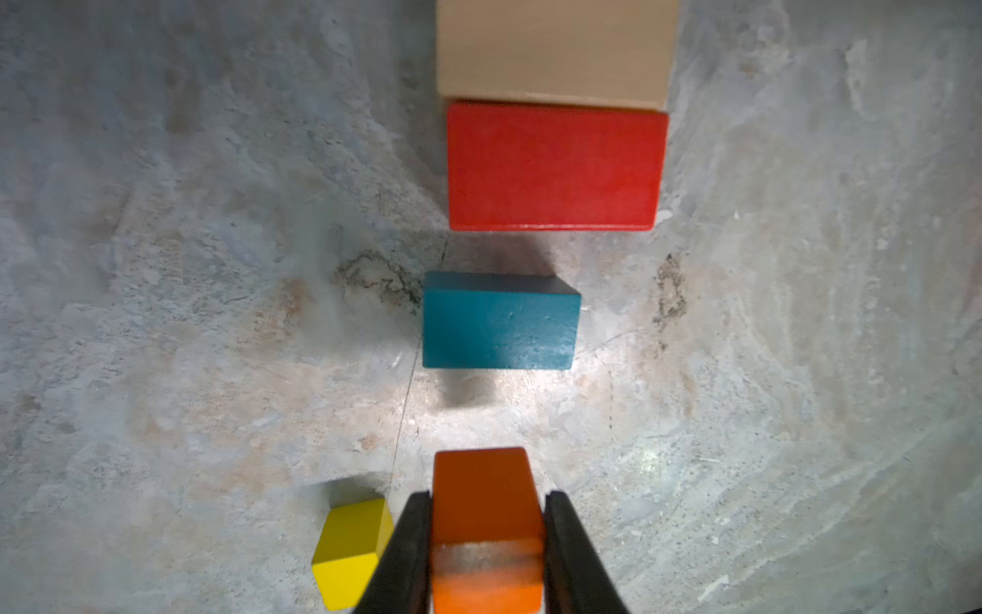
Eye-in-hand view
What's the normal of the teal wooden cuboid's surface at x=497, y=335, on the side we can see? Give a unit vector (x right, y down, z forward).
x=0.14, y=0.28, z=-0.95
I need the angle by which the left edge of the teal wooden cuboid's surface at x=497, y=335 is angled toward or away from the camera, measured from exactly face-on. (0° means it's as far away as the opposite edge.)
10° toward
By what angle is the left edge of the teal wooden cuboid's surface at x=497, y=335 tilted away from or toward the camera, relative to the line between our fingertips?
7° toward
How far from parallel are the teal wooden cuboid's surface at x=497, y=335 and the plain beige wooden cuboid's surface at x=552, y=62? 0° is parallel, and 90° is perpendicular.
3°
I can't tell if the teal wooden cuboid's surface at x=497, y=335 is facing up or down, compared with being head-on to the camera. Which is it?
down
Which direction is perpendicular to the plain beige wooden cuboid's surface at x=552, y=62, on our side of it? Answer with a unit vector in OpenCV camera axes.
x=0.10, y=0.31, z=-0.94
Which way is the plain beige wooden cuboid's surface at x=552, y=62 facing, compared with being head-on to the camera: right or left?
right
